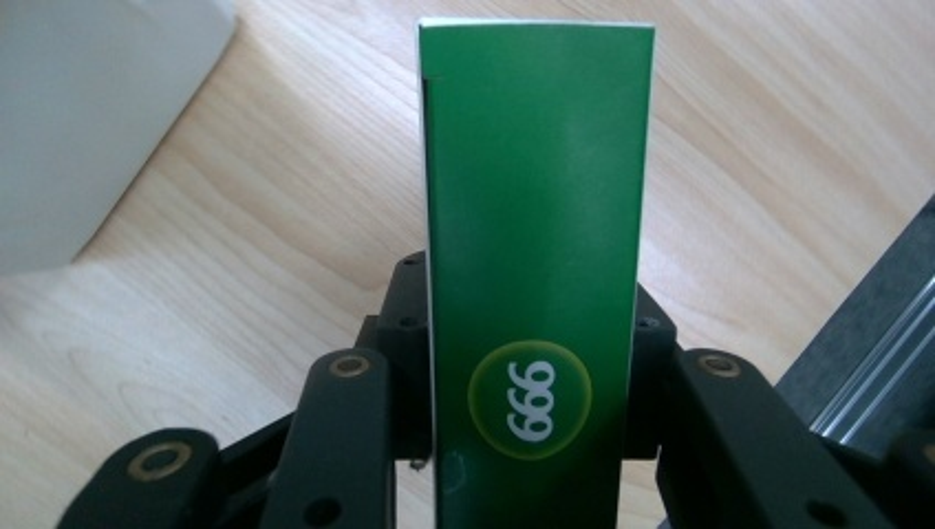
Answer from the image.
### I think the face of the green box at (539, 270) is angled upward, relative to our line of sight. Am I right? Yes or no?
No

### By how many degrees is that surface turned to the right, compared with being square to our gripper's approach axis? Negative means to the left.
0

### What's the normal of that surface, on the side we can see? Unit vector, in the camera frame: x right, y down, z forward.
(0.01, 0.25, -0.97)

